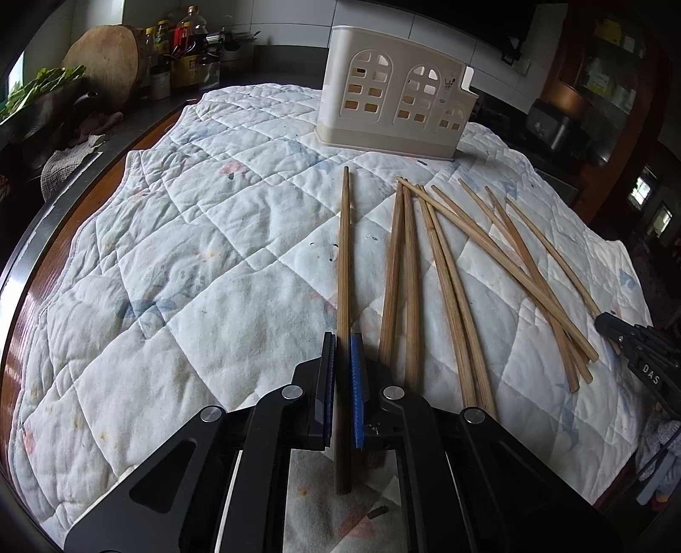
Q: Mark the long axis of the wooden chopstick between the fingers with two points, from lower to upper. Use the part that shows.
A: (x=341, y=494) and (x=345, y=166)
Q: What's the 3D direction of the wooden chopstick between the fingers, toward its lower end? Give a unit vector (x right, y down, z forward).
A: (-0.02, 0.78, -0.62)
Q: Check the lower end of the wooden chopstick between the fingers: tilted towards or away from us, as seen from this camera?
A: towards us
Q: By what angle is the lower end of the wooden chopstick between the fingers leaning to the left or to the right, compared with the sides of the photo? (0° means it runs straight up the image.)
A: 1 deg to the left
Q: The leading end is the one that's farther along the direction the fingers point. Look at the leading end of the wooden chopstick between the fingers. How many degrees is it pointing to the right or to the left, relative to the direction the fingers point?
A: 1 deg to the right
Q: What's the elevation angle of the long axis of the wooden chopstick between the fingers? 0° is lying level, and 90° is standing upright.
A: 1 deg
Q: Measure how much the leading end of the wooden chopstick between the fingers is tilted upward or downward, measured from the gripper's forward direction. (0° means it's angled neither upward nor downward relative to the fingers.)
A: 36 deg upward
